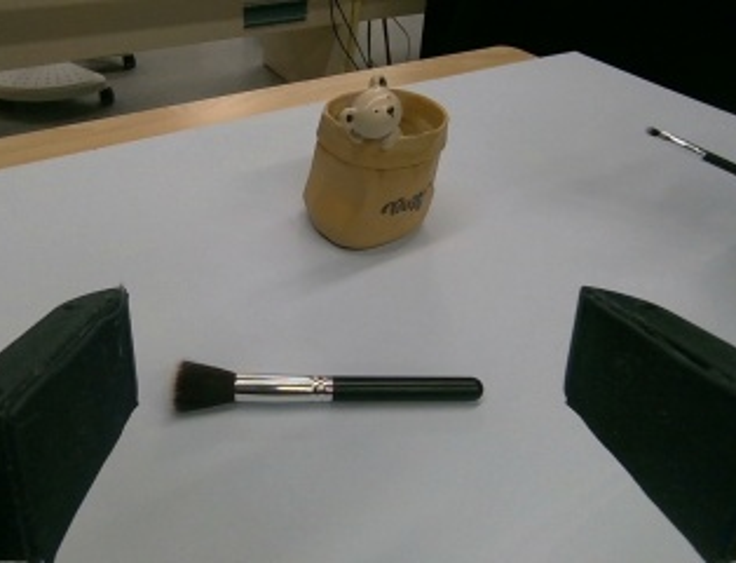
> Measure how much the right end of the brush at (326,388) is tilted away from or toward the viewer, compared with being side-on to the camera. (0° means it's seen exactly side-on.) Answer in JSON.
{"direction": "away", "degrees": 6}
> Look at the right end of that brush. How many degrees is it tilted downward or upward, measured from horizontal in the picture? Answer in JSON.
{"direction": "down", "degrees": 1}
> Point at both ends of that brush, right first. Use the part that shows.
(481,391) and (175,384)
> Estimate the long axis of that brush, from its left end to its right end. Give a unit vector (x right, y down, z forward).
(0.98, 0.03, 0.18)
